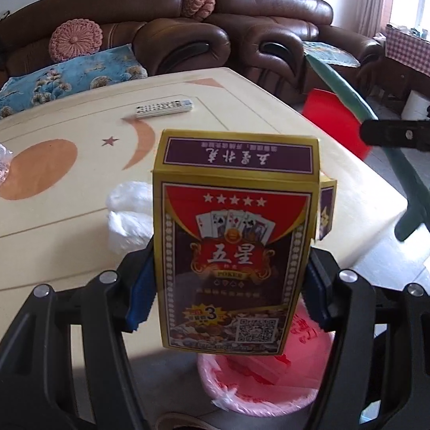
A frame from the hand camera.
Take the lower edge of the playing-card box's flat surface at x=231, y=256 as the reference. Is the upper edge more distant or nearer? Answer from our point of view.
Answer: nearer
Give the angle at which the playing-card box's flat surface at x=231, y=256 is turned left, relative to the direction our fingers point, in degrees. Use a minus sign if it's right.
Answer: 5
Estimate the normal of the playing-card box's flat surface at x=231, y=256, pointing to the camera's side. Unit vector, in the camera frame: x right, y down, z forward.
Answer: x=-0.13, y=0.31, z=-0.94
